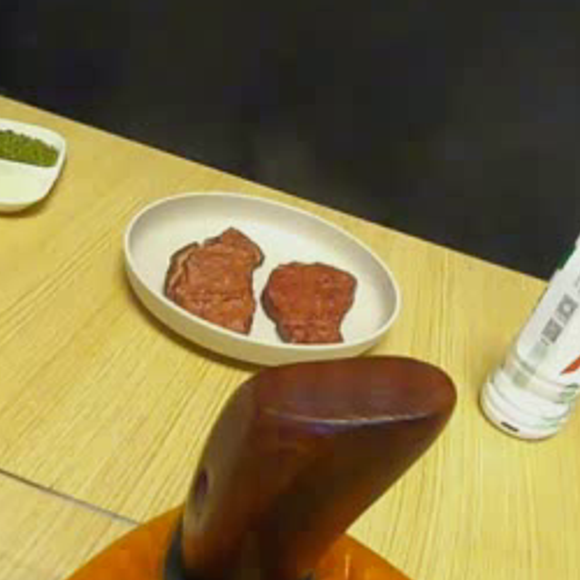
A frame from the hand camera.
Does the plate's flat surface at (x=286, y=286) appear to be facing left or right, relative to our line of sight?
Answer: right
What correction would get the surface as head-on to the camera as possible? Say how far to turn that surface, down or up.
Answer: turn it 57° down
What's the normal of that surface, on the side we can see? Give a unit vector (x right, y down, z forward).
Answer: [0.27, -0.80, -0.53]
